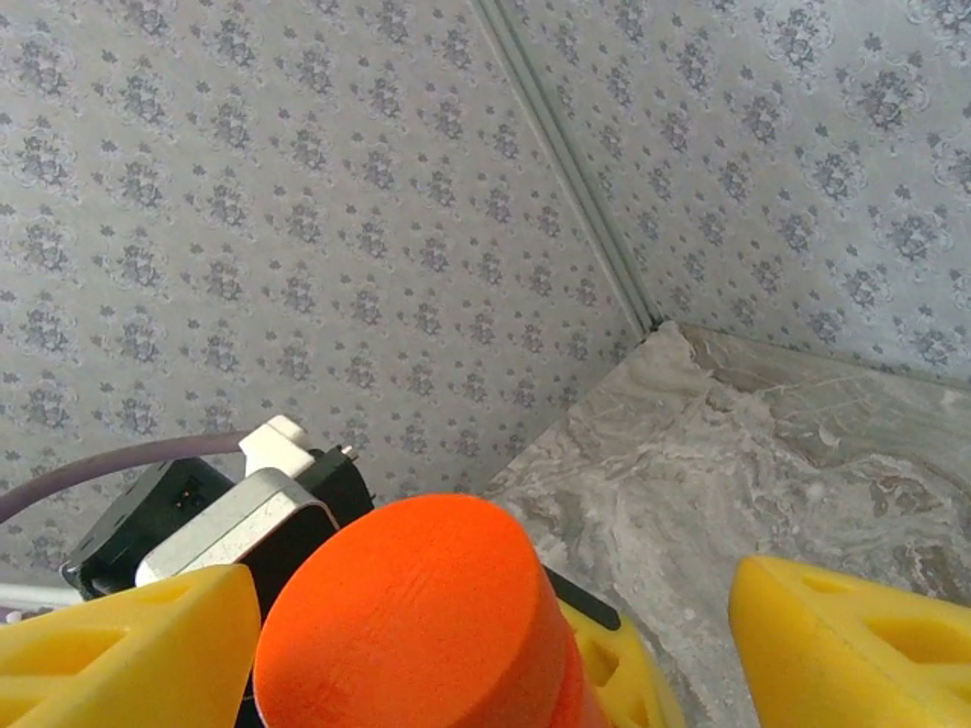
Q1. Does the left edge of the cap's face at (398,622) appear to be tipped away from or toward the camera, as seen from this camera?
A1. away from the camera

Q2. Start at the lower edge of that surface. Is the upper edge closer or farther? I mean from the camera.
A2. farther

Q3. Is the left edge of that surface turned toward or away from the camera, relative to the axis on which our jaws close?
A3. away from the camera

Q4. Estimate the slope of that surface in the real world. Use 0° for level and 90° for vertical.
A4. 15°

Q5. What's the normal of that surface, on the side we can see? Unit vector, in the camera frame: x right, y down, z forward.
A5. [-0.26, -0.81, -0.53]

